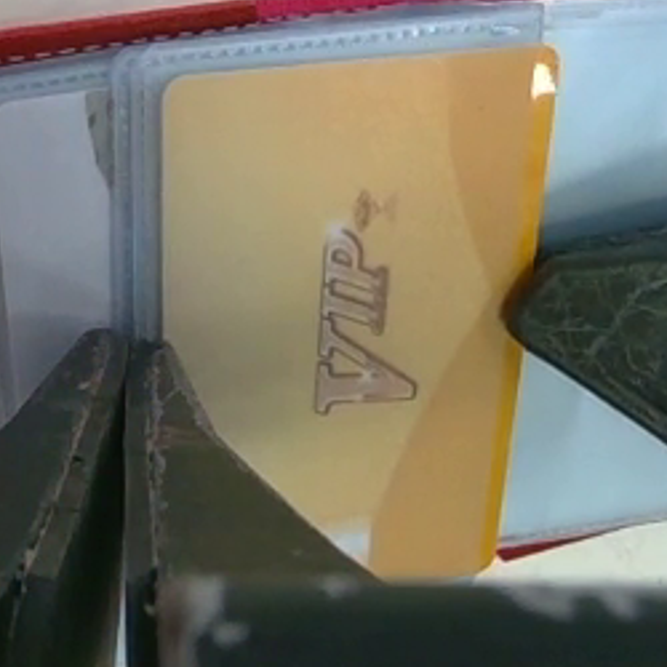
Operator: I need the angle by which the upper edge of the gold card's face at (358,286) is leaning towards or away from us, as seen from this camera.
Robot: Towards us by 30°.
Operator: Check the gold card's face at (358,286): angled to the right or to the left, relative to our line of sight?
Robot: To the right.
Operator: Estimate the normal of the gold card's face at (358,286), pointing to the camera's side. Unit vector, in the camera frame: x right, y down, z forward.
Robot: x=0.36, y=0.50, z=-0.79
